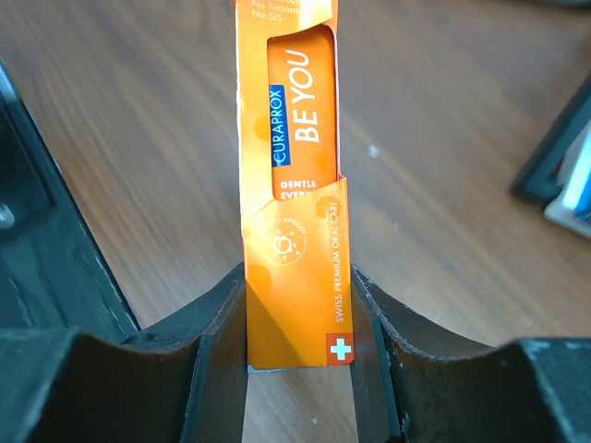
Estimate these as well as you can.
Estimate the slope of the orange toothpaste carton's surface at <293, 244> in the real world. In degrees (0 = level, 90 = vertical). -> 13 degrees
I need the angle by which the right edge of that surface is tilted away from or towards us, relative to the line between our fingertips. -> away by 2 degrees
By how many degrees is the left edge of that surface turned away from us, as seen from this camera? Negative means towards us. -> 0
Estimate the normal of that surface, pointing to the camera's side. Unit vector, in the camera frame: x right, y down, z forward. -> x=0.01, y=-0.12, z=-0.99
